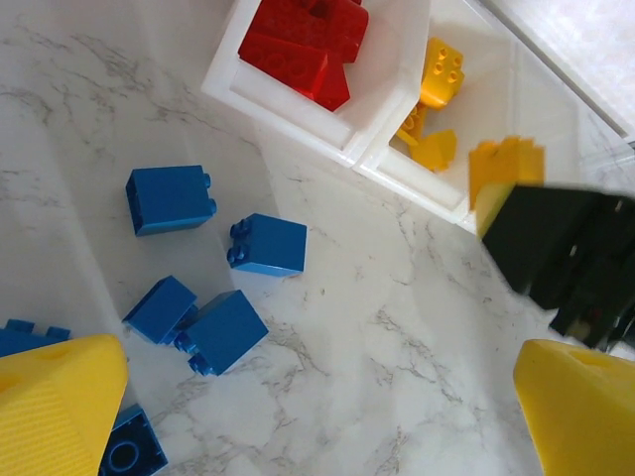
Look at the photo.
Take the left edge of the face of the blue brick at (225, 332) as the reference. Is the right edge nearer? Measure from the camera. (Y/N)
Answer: N
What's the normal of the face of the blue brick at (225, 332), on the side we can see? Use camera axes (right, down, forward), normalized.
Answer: (0.53, -0.19, -0.83)
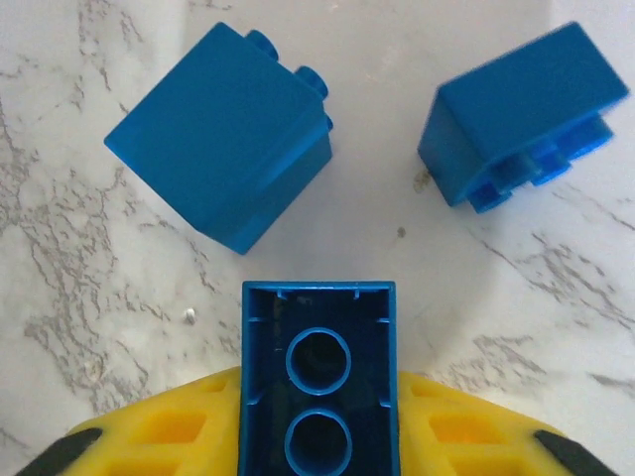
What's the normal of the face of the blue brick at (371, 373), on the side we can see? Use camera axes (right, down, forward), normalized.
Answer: (-0.16, -0.23, -0.96)
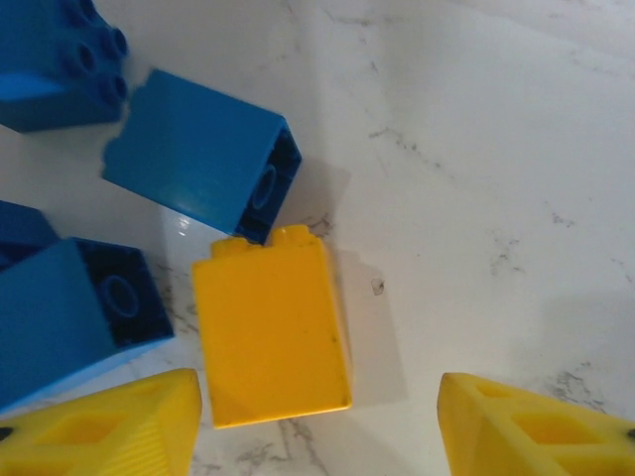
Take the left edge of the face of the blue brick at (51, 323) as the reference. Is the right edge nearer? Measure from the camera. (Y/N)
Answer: Y
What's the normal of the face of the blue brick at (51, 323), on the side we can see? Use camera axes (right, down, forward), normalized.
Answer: (-0.09, -0.14, -0.99)
